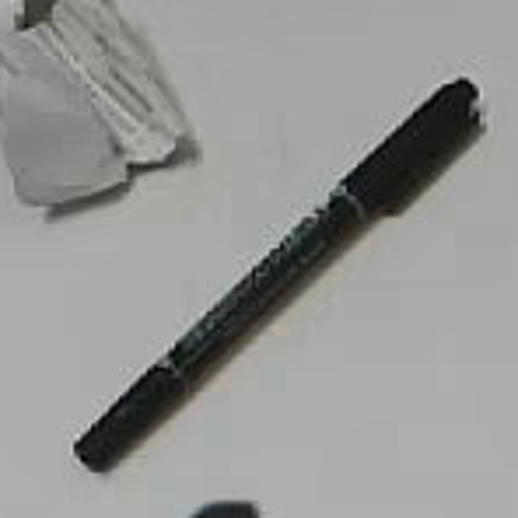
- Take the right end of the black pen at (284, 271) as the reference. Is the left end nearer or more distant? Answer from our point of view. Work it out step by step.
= Ends: left (81, 459); right (476, 92)
Axis, right to left (right, down, forward): x=-0.68, y=0.64, z=-0.36
Result: nearer
